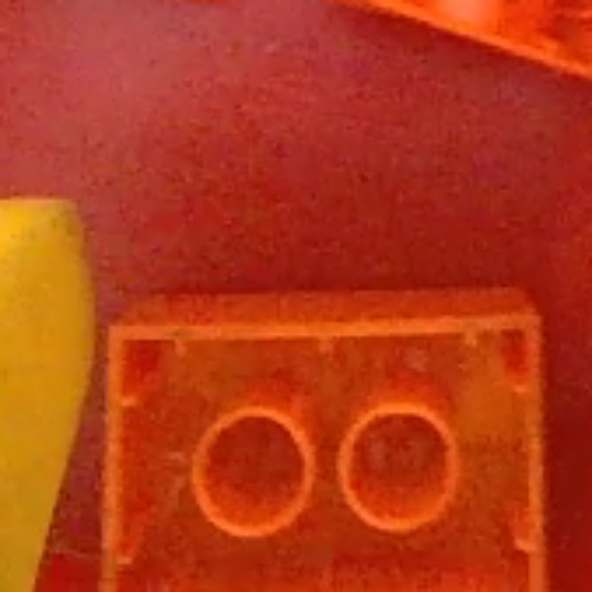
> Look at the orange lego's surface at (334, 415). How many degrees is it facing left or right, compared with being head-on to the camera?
1 degree left
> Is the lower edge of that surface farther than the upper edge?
yes
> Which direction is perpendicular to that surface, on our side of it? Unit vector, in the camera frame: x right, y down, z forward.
x=-0.04, y=0.14, z=-0.99
